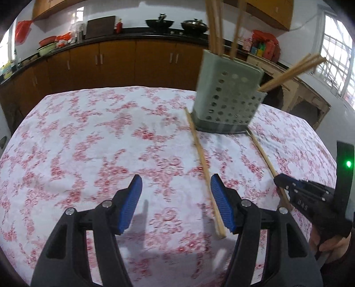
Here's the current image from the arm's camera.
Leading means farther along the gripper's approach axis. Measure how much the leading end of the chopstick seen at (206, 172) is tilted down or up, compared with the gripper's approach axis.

33 degrees up.

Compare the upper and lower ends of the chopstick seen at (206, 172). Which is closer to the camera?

Lower.

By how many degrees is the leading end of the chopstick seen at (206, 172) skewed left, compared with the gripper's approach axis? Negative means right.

8

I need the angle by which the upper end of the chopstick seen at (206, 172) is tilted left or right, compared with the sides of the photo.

15 degrees left.

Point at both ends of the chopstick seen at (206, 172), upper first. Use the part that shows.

(186, 107) and (222, 238)

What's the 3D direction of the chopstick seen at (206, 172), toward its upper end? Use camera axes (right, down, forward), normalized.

x=-0.13, y=-0.74, z=0.66

